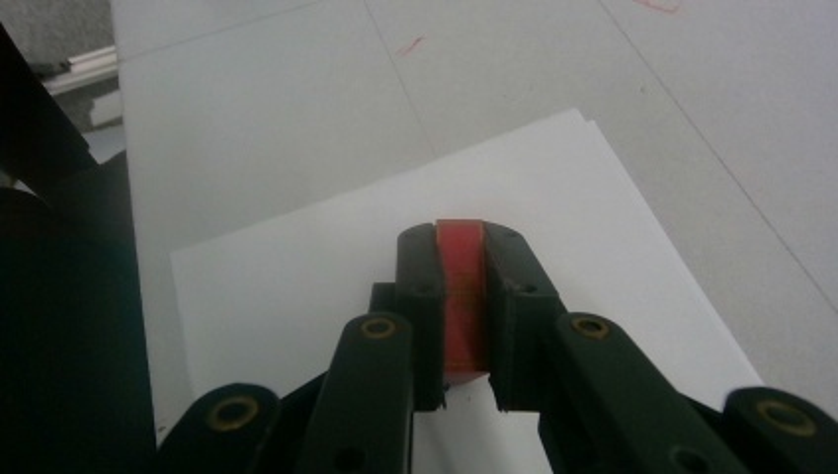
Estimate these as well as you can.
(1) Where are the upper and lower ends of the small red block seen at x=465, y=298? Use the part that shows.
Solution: x=463, y=219 and x=466, y=382
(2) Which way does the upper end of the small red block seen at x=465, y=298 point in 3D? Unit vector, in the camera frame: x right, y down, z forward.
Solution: x=0.04, y=-0.88, z=0.48
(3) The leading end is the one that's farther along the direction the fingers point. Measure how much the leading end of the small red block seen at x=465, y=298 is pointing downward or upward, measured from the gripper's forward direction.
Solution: 43 deg upward
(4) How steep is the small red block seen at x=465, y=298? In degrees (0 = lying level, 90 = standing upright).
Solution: 6 deg
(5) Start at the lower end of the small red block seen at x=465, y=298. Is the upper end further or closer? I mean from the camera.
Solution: Further
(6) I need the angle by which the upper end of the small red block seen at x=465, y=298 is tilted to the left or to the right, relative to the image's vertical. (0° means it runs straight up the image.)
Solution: 1 deg to the left
